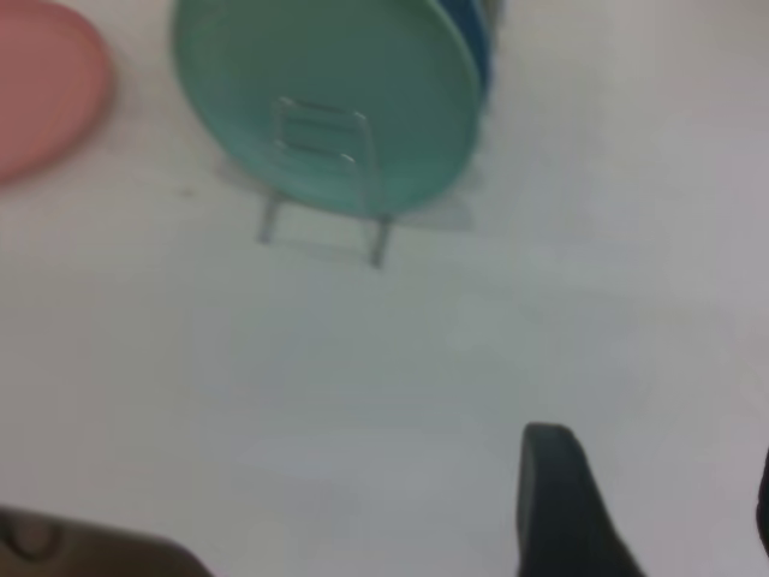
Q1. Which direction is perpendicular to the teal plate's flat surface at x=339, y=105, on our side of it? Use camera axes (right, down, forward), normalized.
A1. (-0.21, 0.75, -0.63)

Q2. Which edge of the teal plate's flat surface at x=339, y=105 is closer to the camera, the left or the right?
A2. The right edge.

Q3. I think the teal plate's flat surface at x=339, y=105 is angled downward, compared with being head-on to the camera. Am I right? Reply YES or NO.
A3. YES

